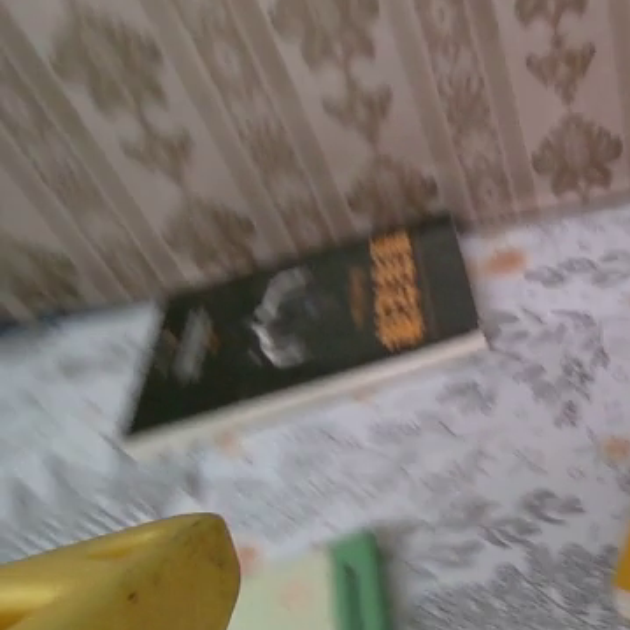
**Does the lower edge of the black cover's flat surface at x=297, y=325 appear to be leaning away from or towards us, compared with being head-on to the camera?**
Towards us

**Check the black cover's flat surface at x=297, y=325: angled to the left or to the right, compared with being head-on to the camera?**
To the left

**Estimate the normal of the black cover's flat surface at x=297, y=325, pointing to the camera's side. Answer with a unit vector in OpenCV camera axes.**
(-0.38, -0.72, -0.58)

